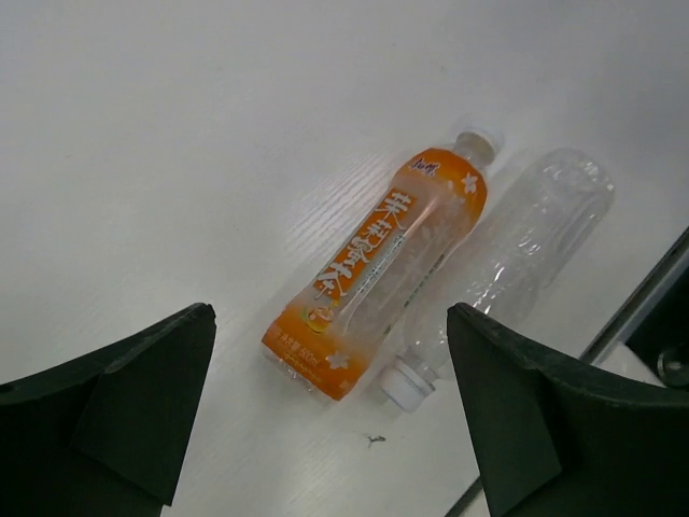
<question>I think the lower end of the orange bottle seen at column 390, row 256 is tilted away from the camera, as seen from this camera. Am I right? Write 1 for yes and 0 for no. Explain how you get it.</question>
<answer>Ends: lower column 298, row 375; upper column 486, row 130
Axis, upper to lower (right, down, forward): (-0.61, 0.77, -0.21)
Result: 0</answer>
